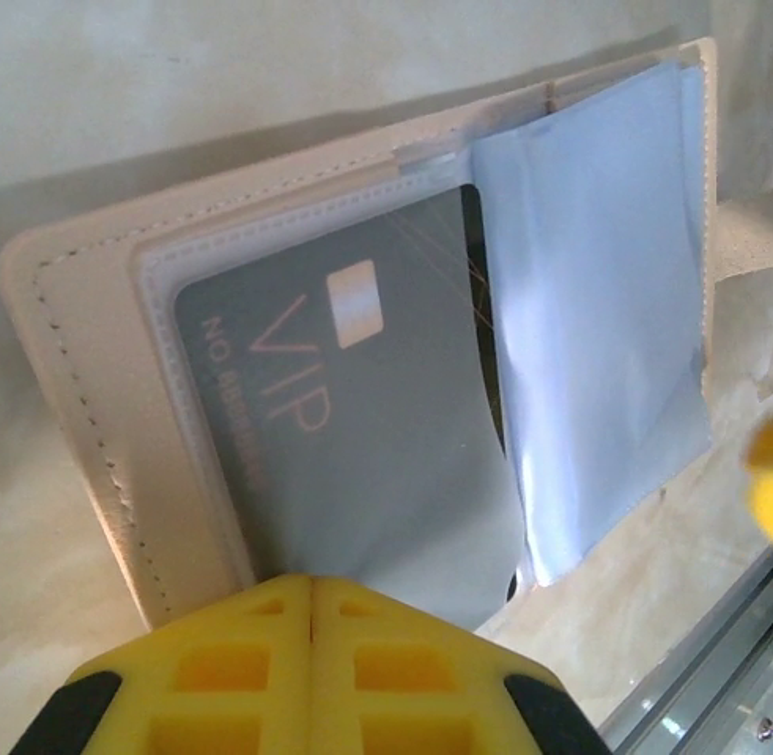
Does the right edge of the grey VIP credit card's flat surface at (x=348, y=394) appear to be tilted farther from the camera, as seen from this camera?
Yes.
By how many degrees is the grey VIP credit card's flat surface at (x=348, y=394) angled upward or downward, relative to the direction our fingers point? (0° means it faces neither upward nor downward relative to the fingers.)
15° up.
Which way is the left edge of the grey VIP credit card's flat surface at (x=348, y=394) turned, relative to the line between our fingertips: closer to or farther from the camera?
Closer.
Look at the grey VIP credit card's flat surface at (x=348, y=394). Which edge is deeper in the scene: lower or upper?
Lower.
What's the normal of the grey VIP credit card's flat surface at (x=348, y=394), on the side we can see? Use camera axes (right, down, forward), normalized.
[0.67, 0.16, -0.73]
